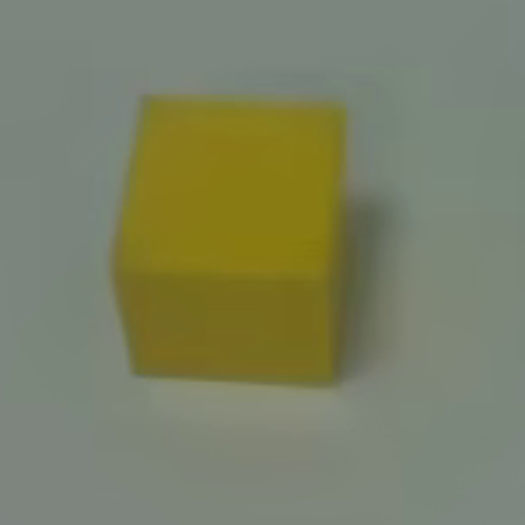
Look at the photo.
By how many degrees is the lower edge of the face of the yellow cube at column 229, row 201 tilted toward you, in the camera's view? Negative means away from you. 32
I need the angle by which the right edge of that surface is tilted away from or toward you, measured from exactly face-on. Toward by 3°
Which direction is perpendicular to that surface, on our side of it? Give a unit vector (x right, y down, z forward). (-0.03, -0.51, -0.86)
